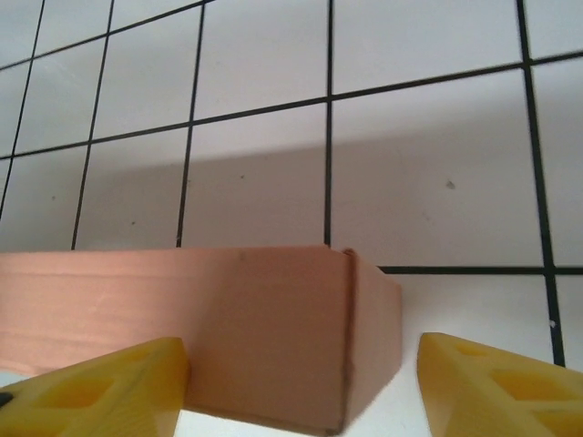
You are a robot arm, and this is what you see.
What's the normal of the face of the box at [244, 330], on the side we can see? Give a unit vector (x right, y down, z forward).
(-0.37, -0.25, -0.90)

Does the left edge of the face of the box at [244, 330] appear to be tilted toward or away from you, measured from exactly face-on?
Away

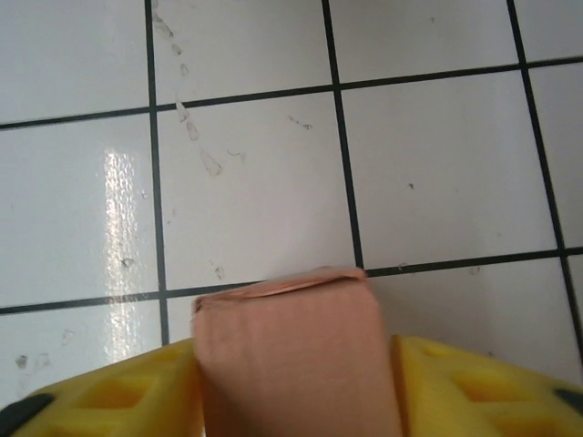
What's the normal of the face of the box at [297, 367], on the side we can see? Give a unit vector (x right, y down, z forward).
(-0.05, -0.16, -0.99)

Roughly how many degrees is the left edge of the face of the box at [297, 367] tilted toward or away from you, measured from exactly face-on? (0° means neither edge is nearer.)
Away by 2°

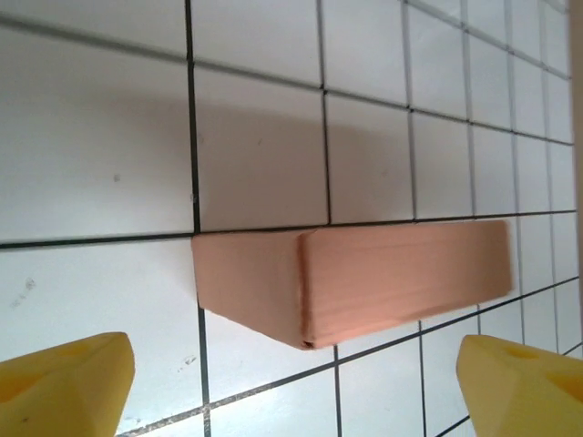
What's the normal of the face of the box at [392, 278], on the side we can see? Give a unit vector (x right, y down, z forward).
(0.56, -0.06, -0.82)

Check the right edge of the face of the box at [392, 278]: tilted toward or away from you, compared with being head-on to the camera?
Away

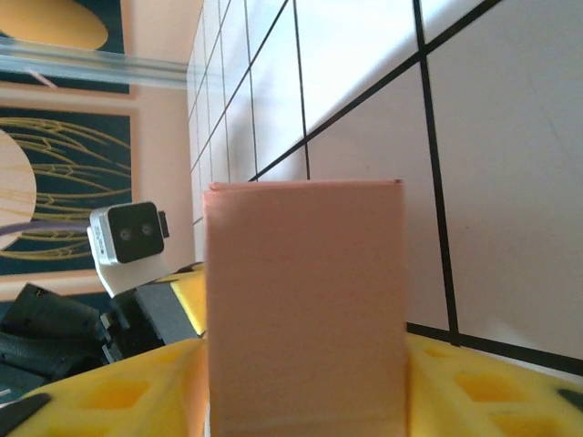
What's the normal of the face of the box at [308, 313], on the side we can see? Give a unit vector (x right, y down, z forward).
(0.02, 0.01, -1.00)

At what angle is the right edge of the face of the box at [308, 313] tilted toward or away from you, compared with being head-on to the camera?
Away by 4°

